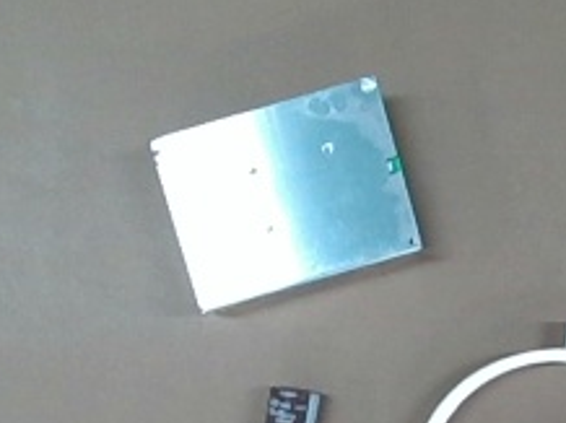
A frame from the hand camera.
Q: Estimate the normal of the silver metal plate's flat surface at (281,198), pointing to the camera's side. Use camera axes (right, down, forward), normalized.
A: (-0.09, -0.10, -0.99)
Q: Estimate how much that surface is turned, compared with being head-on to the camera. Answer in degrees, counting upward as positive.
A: 7
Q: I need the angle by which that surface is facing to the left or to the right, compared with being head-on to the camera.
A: 5 degrees left
